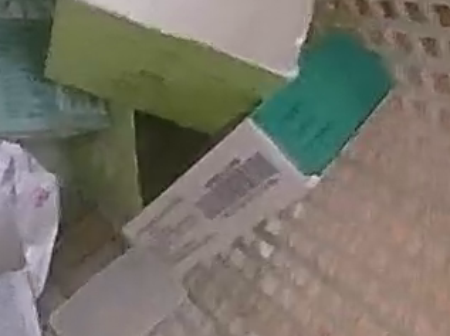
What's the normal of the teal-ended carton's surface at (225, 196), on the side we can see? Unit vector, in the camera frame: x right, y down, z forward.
x=-0.51, y=0.58, z=-0.64
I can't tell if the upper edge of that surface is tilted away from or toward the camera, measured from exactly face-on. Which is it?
toward
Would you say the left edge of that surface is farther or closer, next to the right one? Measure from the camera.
farther
